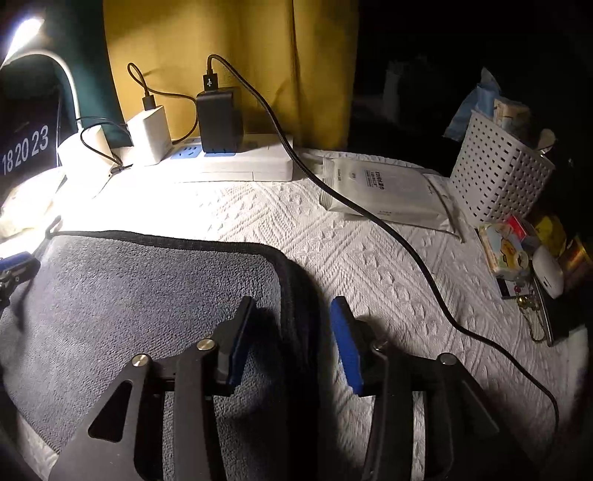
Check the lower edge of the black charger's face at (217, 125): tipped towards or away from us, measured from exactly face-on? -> Away.
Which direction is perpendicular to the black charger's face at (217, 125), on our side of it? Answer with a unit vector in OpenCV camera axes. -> [0.00, 0.74, -0.67]
